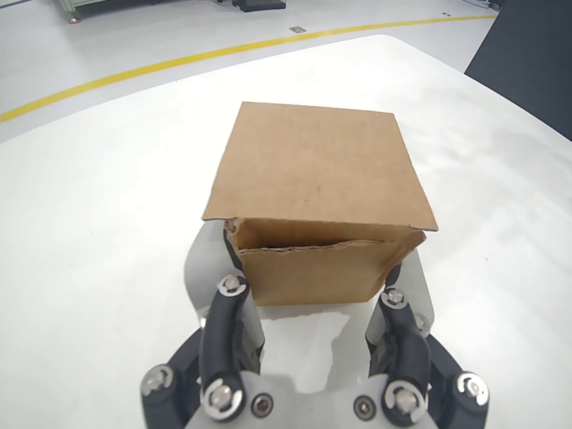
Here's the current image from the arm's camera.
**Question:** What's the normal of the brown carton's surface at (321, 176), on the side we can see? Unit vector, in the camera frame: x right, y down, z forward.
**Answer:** (-0.02, -0.66, -0.75)

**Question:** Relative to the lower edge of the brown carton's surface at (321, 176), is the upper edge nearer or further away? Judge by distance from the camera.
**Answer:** Further away.

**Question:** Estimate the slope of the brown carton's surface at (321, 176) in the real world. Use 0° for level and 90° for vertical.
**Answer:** 7 deg.

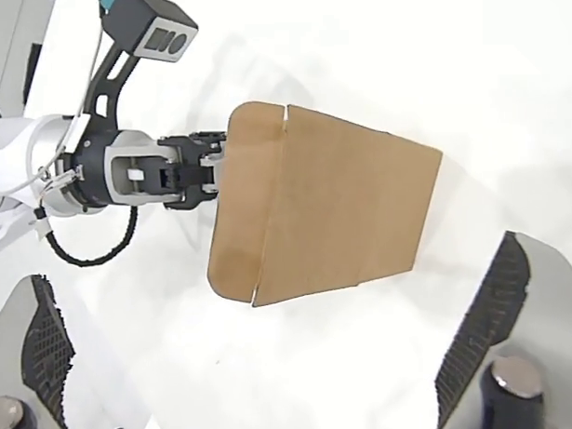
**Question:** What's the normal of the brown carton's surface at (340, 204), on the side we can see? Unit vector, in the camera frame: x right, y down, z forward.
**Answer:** (0.76, 0.24, -0.60)

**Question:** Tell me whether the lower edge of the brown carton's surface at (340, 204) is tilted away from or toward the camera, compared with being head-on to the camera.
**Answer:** Away.

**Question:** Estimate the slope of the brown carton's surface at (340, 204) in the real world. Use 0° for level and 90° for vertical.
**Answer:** 89 deg.

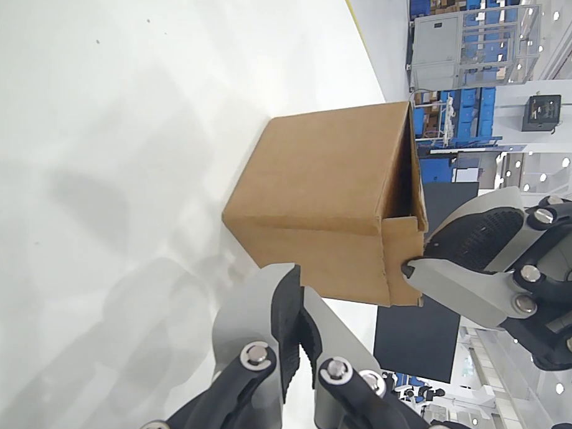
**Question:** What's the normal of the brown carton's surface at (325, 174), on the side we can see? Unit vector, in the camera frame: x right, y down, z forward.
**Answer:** (-0.25, -0.65, -0.71)

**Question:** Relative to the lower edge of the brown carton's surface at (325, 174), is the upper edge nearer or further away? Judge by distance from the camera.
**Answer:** Further away.

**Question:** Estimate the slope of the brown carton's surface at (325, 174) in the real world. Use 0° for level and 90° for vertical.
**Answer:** 84 deg.

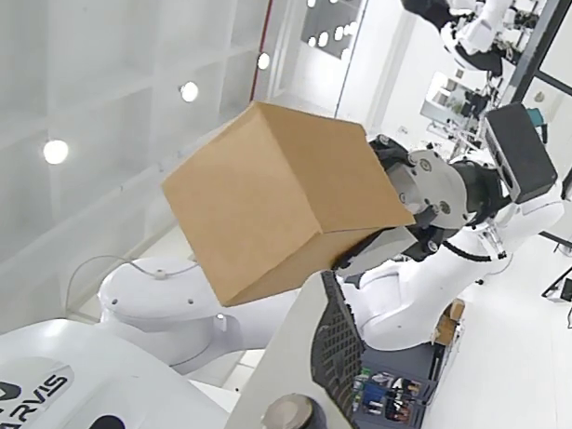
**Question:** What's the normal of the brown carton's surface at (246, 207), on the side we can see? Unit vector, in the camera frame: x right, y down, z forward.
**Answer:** (-0.54, -0.07, -0.84)

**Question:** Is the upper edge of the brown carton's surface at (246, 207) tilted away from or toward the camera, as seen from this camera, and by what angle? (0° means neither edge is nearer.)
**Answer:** Away by 6 deg.

